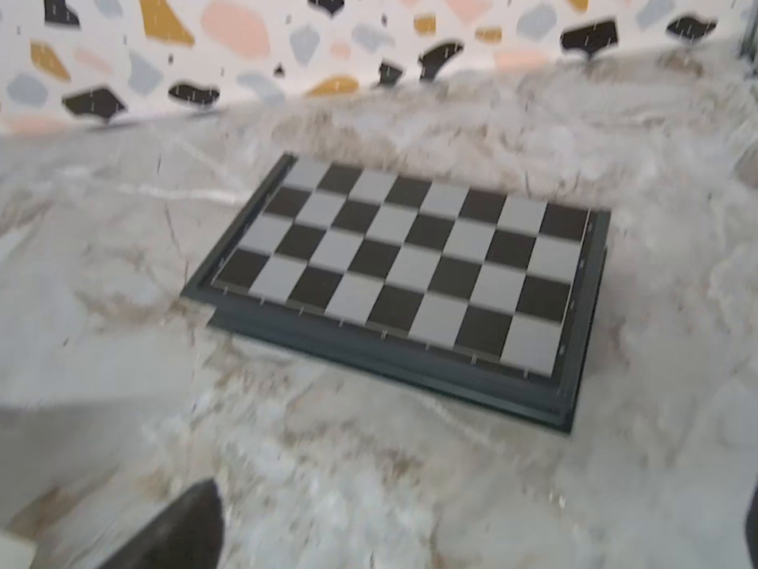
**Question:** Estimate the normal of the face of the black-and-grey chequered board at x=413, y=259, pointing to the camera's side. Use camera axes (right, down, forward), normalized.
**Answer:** [-0.25, -0.56, -0.79]

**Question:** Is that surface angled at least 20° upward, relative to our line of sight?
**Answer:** yes

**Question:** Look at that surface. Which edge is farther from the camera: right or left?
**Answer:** left

